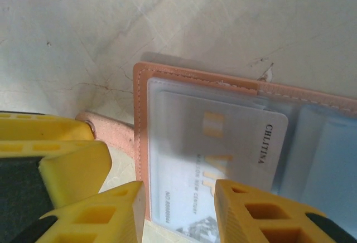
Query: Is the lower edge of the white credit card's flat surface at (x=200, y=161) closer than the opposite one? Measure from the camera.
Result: no
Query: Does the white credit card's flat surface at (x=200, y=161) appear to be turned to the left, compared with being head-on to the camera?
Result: yes
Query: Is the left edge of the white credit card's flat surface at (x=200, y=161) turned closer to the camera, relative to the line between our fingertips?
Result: no
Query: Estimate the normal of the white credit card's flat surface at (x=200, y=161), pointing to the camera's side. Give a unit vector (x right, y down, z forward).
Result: x=-0.49, y=0.36, z=-0.80
